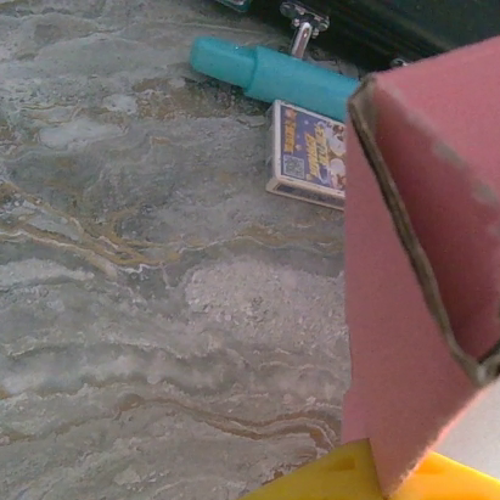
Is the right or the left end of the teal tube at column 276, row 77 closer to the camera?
Left.
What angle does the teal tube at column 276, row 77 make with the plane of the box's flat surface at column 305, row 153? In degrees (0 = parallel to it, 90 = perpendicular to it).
6 deg.
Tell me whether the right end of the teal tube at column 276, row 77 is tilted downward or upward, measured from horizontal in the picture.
Down.
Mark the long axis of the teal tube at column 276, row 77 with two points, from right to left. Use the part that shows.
column 353, row 101 and column 191, row 51
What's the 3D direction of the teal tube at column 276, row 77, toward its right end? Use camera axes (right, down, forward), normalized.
[0.96, 0.12, 0.23]
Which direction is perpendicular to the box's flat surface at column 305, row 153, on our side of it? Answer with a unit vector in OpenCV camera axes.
[0.37, -0.35, -0.86]
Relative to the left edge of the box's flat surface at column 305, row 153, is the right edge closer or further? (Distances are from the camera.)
Further.
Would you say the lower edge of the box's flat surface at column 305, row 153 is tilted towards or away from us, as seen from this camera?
Towards.
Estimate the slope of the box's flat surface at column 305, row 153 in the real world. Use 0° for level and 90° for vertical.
1 deg.
